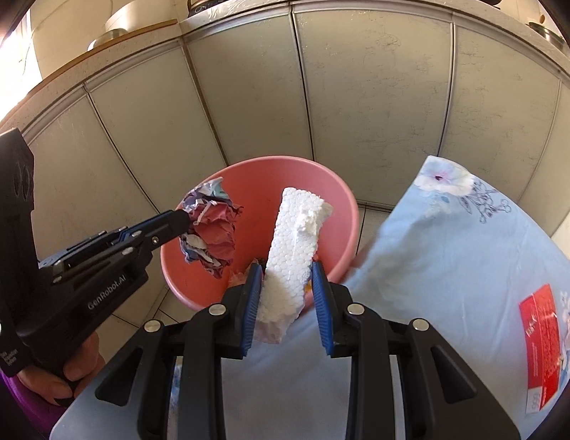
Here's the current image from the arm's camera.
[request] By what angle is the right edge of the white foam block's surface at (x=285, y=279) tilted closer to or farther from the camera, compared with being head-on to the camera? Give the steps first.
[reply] Normal (right, down, forward): [-0.07, -0.55, -0.84]
Result: Closer by 4 degrees
